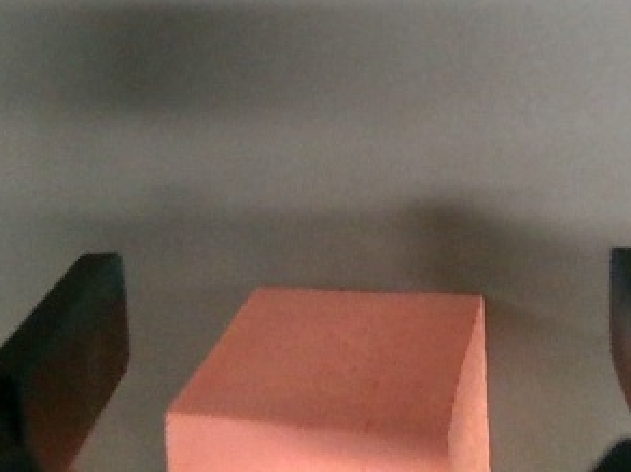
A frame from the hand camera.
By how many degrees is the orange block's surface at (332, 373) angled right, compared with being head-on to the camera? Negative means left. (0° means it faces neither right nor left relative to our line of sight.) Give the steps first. Normal (right, down, forward): [-0.04, -0.95, -0.31]
Result: -5
